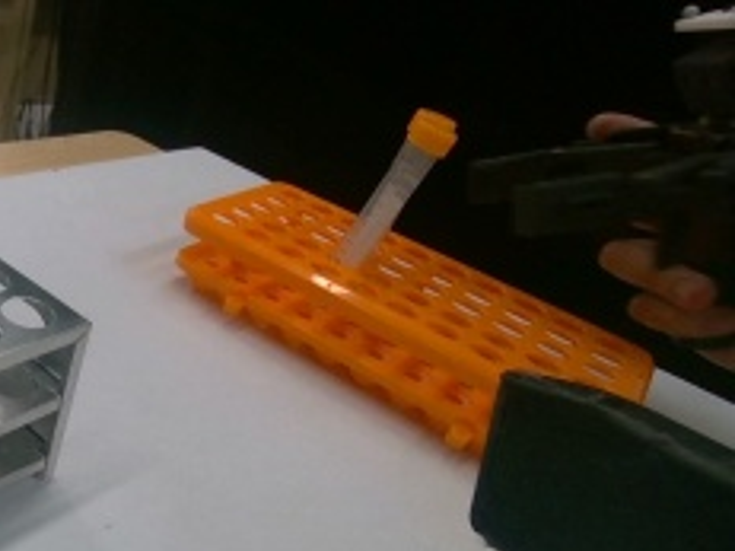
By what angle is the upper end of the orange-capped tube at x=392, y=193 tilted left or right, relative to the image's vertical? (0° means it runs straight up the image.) right by 33 degrees
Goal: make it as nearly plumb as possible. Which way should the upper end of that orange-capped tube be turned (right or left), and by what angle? turn it left by 7 degrees
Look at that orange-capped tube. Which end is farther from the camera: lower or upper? lower
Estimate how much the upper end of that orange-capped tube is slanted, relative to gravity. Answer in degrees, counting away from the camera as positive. 0
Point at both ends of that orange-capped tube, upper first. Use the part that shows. x=443, y=116 and x=346, y=263
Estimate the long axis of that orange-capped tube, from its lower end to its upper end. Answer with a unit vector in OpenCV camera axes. [0.50, -0.80, -0.34]
